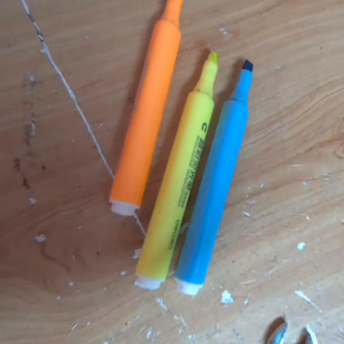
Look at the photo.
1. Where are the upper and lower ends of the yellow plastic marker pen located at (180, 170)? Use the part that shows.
(213, 52) and (147, 289)
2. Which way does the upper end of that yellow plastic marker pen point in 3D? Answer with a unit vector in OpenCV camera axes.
(0.29, -0.95, 0.12)
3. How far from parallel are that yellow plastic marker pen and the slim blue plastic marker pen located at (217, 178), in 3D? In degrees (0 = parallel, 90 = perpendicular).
2 deg
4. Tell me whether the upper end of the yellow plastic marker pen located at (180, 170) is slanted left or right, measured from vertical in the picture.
Right
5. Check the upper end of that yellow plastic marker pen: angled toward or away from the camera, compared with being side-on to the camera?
Away from the camera
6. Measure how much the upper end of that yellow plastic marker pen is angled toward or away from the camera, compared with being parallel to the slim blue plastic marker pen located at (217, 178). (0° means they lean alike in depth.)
2 deg toward the camera
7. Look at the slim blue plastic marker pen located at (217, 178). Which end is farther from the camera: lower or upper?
The upper end
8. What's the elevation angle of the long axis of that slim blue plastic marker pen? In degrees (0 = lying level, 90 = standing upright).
2 deg
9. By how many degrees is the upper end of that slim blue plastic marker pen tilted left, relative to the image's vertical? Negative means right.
-15
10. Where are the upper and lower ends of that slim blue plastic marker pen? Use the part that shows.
(249, 61) and (185, 294)
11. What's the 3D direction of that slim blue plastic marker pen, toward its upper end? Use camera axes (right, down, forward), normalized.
(0.30, -0.94, 0.15)
